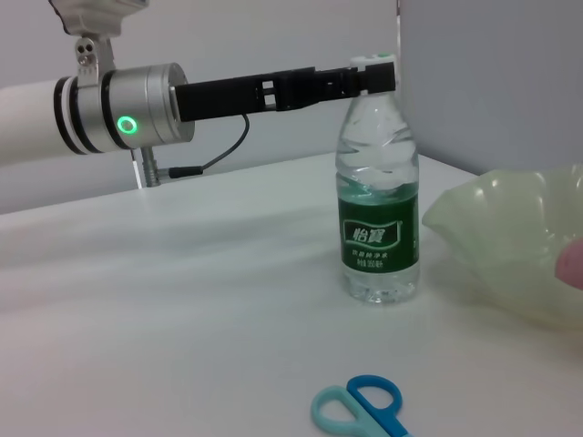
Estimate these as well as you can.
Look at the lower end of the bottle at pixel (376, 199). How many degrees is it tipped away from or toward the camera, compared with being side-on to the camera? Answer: 16° away from the camera
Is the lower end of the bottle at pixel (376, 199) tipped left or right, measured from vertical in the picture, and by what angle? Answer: 4° right
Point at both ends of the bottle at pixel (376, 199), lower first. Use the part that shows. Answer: (384, 303) and (369, 94)
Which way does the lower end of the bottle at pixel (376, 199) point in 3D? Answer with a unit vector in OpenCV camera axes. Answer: [0.11, 0.95, 0.28]
